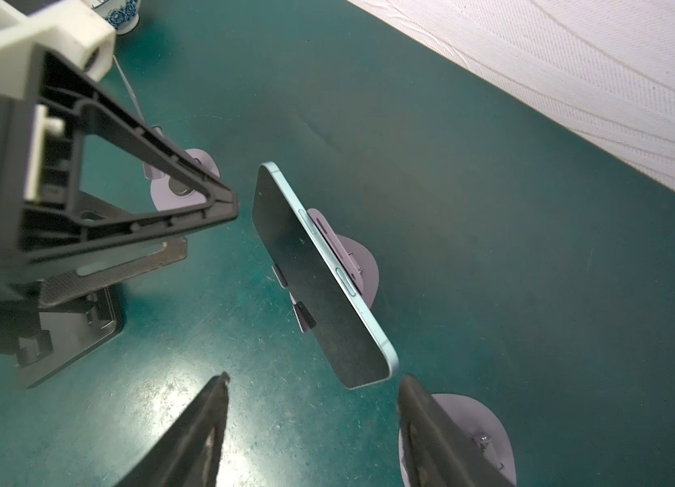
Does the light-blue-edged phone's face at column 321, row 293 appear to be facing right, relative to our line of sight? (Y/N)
N
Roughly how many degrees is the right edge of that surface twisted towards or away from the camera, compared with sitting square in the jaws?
Towards by 54 degrees.
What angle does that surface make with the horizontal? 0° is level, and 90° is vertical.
60 degrees.
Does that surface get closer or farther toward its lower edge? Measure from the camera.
Farther.
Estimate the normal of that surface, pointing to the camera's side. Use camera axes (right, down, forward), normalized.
[-0.75, 0.34, -0.57]
